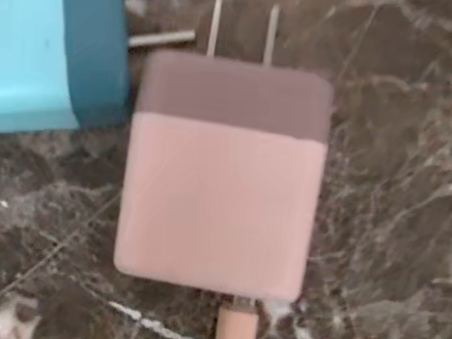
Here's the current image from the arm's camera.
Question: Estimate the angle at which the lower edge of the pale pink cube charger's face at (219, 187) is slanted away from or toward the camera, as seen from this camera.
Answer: Toward the camera by 5 degrees.

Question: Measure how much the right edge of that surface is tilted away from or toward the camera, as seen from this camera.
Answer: Away from the camera by 6 degrees.

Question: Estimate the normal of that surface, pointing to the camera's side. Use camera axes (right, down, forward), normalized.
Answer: [0.12, -0.10, -0.99]

